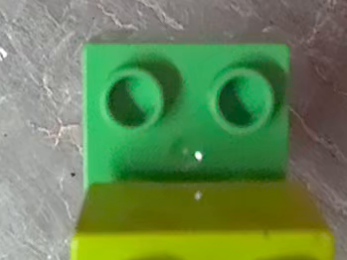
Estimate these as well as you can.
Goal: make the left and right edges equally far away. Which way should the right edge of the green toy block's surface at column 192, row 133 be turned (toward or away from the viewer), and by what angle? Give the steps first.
Normal (right, down, forward): (0.01, 0.19, -0.98)
Result: turn it toward the viewer by 2°
